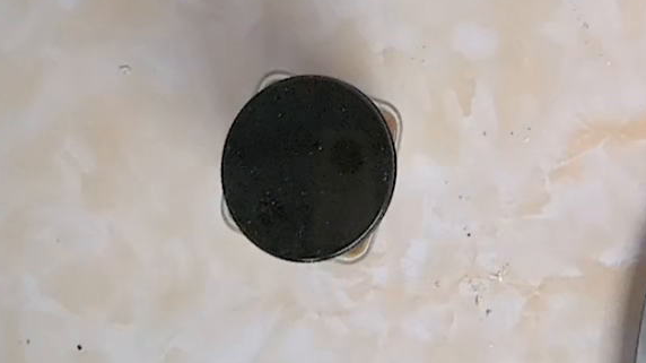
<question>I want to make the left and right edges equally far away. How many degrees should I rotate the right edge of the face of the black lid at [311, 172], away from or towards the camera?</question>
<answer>0 deg</answer>
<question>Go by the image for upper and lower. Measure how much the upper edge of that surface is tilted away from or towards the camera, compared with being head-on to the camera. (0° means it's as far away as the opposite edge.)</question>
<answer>3 deg towards the camera</answer>
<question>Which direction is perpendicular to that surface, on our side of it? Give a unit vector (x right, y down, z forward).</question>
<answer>x=0.01, y=0.06, z=-1.00</answer>
